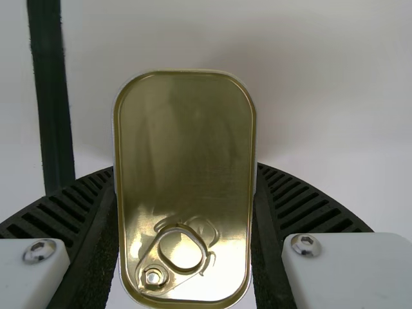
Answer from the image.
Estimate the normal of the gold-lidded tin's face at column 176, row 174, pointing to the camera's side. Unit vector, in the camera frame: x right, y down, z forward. (0.00, 0.11, -0.99)
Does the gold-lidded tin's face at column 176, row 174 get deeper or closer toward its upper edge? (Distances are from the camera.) closer
